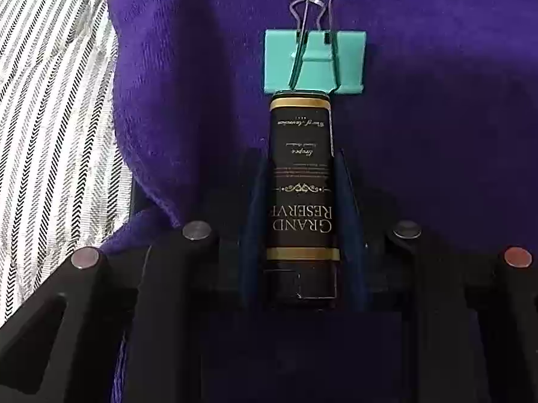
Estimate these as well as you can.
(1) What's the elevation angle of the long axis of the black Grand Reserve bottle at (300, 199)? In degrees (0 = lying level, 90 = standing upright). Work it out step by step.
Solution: Ends: upper (298, 92); lower (303, 305)
Axis, lower to upper (right, down, forward): [0.01, -0.98, 0.22]
Up: [-0.03, -0.25, -0.97]
Result: 2°
